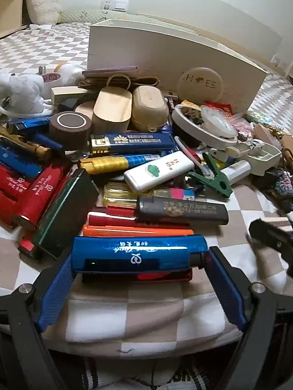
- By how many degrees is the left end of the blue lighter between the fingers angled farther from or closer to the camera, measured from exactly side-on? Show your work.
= Ends: left x=71, y=257; right x=208, y=251
Axis, right to left (right, down, forward): (-0.99, 0.02, -0.12)
Result: 5° closer
